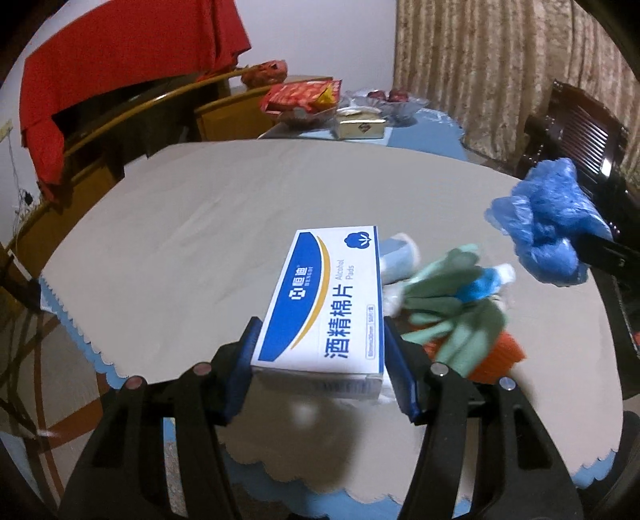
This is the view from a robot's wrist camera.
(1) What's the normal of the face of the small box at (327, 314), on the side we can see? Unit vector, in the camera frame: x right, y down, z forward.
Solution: (-0.14, -0.77, -0.62)
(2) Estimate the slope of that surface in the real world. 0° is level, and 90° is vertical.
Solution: 11°.
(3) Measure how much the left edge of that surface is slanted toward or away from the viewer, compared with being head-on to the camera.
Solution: Away by 9°.
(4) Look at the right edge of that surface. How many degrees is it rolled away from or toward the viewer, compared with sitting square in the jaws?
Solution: Toward by 9°.
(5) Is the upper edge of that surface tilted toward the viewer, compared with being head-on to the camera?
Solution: No.
